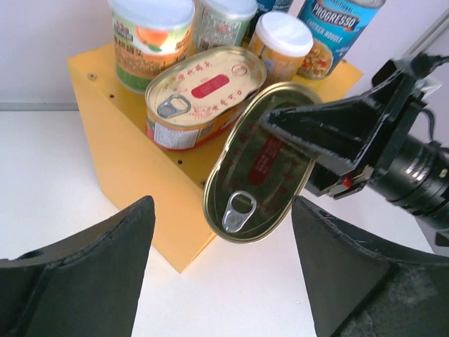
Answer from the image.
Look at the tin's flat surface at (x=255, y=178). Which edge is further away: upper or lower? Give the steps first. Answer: Normal (right, down, forward): x=0.00, y=-0.32, z=-0.95
Result: The upper edge
